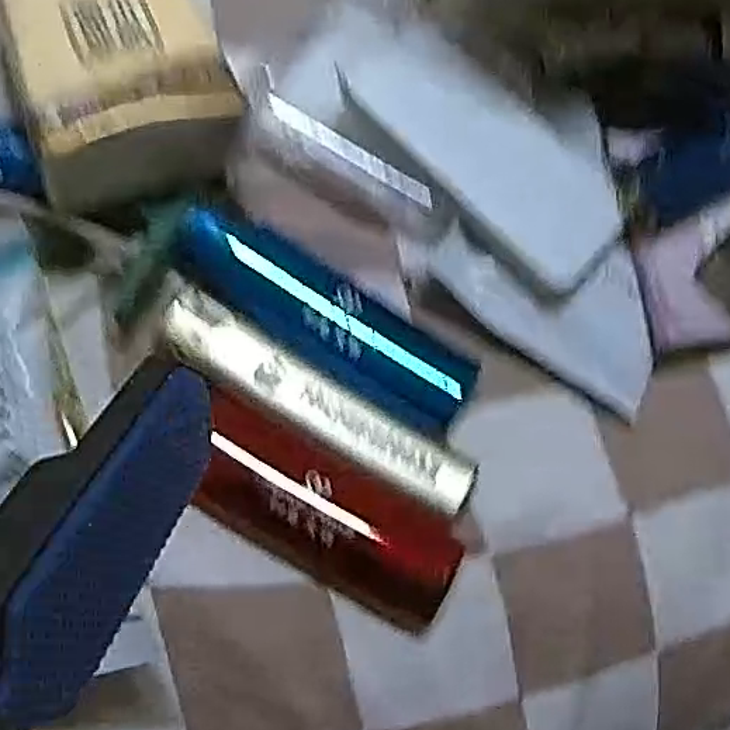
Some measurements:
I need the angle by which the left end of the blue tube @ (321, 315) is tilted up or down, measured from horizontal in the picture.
34 degrees up
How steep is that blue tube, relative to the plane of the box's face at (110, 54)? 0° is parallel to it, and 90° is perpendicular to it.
3 degrees
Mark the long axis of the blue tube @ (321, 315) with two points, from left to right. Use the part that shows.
(184, 218) and (463, 405)
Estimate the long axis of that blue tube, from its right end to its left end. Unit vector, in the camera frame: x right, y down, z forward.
[-0.84, -0.54, 0.04]
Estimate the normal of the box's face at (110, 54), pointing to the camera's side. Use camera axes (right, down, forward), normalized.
[0.18, -0.45, -0.88]
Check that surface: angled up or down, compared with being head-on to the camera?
up
